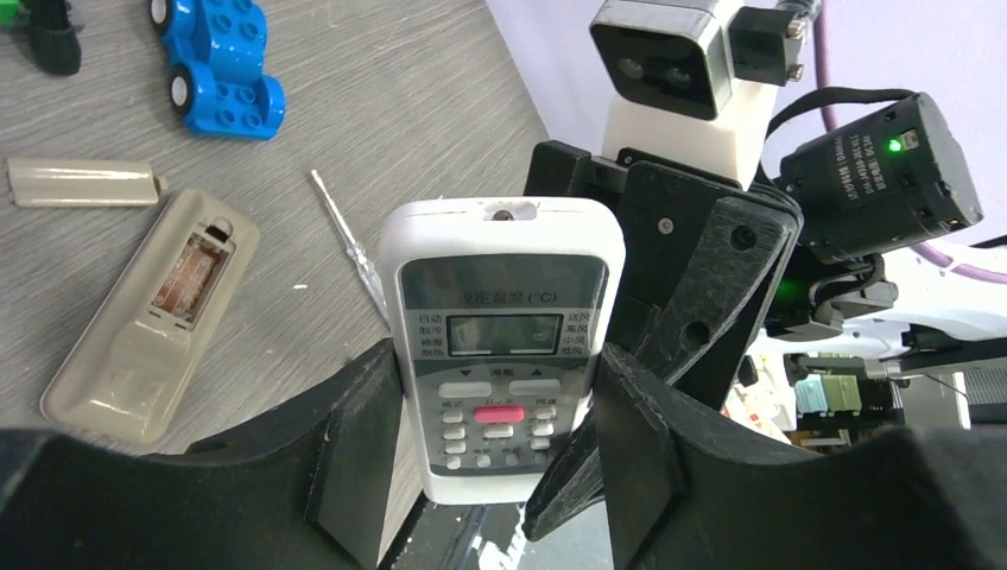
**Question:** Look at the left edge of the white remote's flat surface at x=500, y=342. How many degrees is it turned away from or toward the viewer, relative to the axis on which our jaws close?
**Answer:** 4° toward

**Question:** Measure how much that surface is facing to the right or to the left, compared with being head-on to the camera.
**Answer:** 6° right

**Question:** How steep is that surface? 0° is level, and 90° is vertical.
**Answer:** 70°

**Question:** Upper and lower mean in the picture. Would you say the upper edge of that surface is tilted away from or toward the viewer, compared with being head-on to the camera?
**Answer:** Toward

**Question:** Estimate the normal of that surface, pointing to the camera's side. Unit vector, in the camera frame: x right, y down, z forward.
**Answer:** (0.07, 0.66, -0.75)

